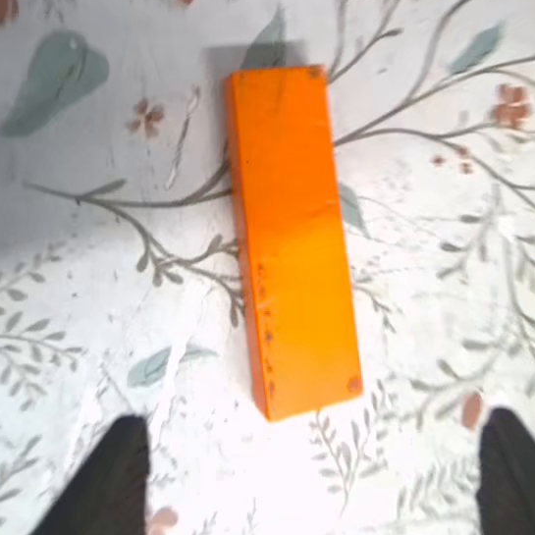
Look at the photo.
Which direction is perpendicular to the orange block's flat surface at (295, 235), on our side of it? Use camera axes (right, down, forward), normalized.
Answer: x=0.25, y=0.10, z=-0.96
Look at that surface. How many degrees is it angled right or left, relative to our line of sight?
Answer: 17° right
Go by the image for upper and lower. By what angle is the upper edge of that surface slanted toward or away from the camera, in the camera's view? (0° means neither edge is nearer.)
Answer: 3° toward the camera
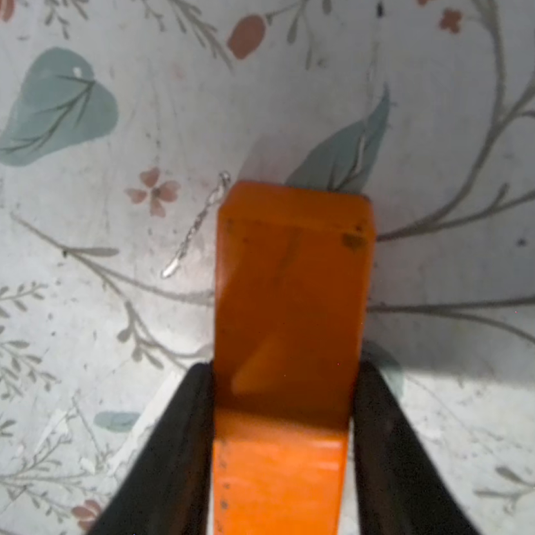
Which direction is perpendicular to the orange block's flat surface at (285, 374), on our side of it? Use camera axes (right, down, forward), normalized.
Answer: x=-0.12, y=0.50, z=-0.85
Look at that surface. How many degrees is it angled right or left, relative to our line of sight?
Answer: 7° left
